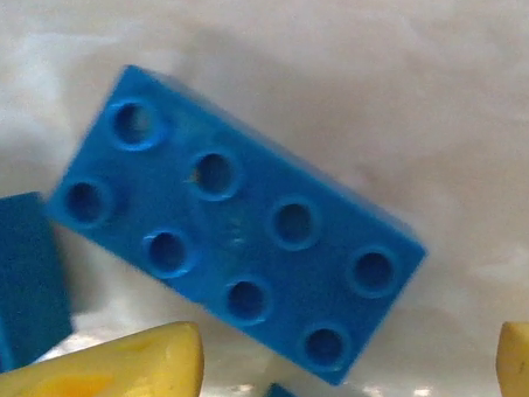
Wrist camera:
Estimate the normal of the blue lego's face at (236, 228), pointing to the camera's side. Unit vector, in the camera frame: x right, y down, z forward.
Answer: (-0.16, 0.13, -0.98)
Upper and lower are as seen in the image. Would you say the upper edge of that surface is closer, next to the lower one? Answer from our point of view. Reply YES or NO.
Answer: YES
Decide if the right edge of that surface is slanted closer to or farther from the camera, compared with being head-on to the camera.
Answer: Closer.
